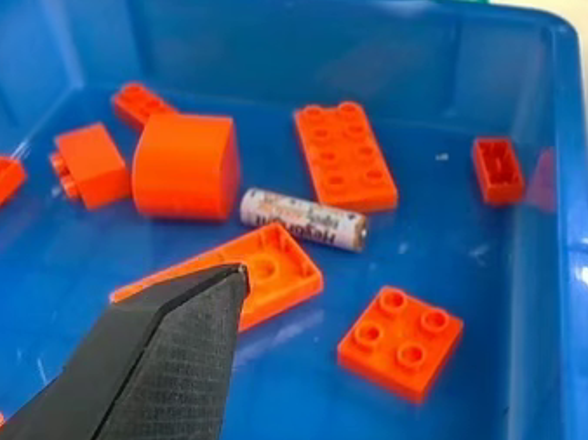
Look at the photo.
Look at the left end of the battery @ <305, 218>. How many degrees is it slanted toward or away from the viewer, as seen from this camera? 16 deg away.
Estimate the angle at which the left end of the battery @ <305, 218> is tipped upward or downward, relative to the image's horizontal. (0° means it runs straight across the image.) 17 deg up.
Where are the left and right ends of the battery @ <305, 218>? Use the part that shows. <242, 199> and <366, 236>
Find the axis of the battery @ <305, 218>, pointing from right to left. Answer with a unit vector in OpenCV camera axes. [-0.92, -0.28, 0.28]
